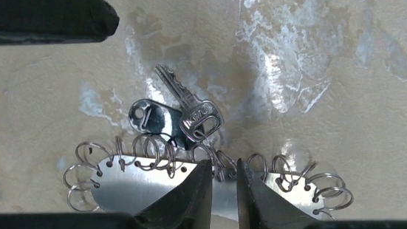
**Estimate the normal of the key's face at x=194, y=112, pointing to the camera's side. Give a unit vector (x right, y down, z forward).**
[-0.11, 0.11, -0.99]

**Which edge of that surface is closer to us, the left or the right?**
the right edge

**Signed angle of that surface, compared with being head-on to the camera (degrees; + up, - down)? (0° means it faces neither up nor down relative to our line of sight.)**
-6

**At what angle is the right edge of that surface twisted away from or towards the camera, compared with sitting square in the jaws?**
2° towards the camera

